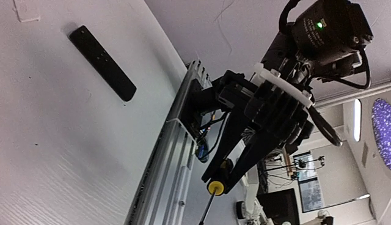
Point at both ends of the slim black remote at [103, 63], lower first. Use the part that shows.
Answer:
[132, 97] and [74, 29]
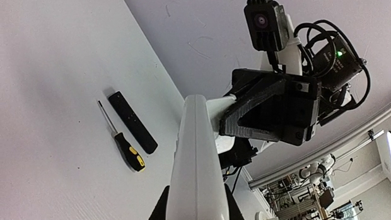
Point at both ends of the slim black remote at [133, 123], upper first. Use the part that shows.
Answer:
[113, 93] and [154, 151]
